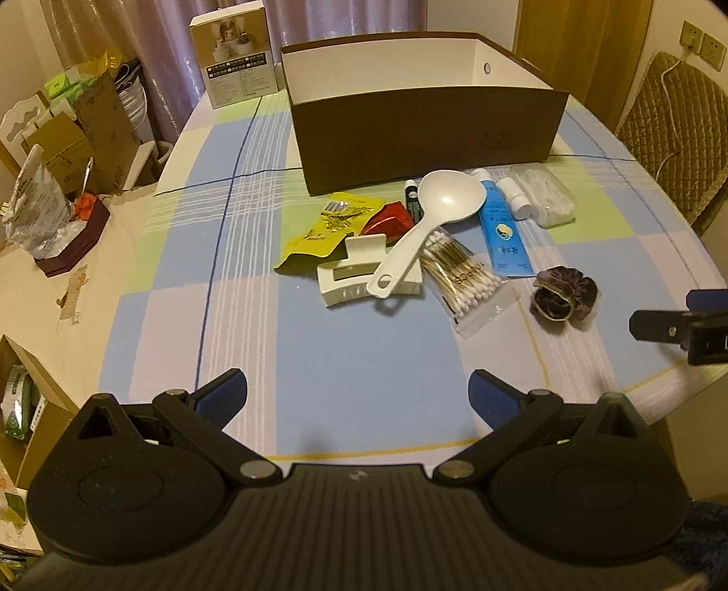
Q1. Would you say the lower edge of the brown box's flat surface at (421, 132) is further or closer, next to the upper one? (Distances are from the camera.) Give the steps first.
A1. Normal (right, down, forward): (0.24, 0.83, -0.51)
Result: Further.

